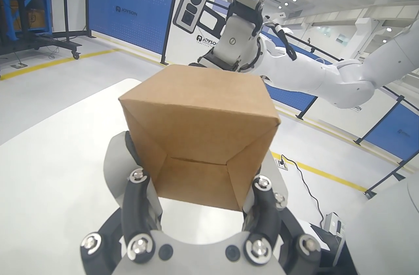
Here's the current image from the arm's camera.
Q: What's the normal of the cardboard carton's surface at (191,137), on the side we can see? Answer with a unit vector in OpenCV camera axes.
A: [-0.09, 0.65, -0.75]
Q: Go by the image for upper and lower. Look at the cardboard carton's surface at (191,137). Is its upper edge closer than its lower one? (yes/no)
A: Yes.
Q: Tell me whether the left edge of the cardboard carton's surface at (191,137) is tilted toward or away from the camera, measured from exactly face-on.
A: Away.
